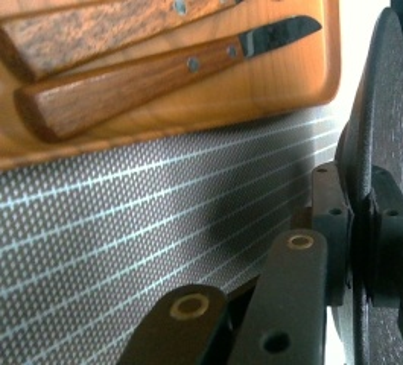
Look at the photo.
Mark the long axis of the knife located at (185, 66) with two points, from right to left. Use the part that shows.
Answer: (318, 20) and (24, 121)
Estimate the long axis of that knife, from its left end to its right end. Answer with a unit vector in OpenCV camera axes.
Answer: (0.62, -0.51, 0.60)
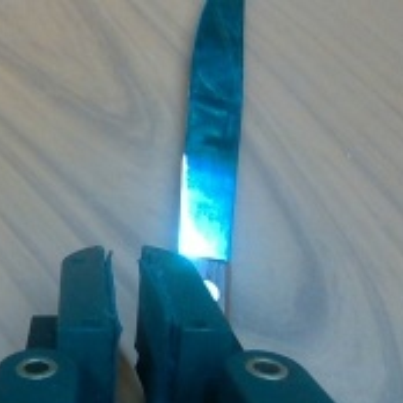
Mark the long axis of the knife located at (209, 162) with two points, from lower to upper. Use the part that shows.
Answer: (200, 305) and (219, 0)
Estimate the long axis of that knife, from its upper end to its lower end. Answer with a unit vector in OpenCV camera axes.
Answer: (-0.05, 0.86, -0.51)
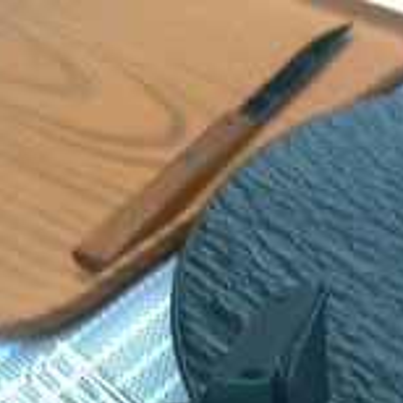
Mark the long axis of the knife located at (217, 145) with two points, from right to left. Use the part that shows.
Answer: (348, 23) and (84, 269)
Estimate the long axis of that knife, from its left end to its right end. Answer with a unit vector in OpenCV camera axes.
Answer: (0.55, -0.58, 0.59)
